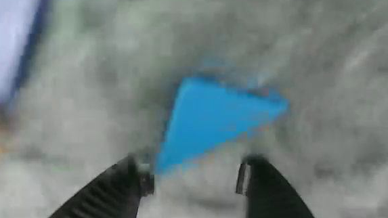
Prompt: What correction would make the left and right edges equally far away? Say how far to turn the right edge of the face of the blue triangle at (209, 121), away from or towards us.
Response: Turn it 5° towards us.

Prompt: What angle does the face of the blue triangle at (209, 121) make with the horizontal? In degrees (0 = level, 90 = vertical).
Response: 1°.

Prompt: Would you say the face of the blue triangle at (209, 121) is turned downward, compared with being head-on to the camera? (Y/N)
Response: Y

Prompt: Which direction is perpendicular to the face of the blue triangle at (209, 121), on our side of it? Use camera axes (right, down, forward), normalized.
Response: (0.03, 0.59, -0.80)

